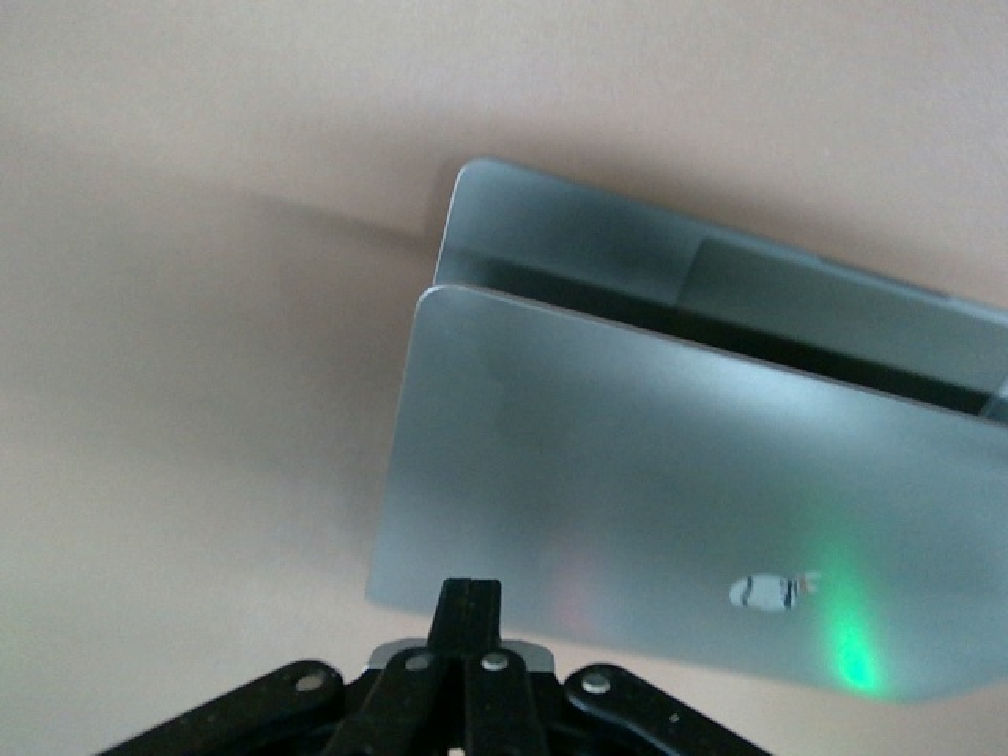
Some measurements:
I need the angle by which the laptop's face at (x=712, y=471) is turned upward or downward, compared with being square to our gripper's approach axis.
31 degrees downward
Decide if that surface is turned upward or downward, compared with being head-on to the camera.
downward
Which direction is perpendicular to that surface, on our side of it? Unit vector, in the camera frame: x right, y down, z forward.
(-0.05, 0.58, -0.81)
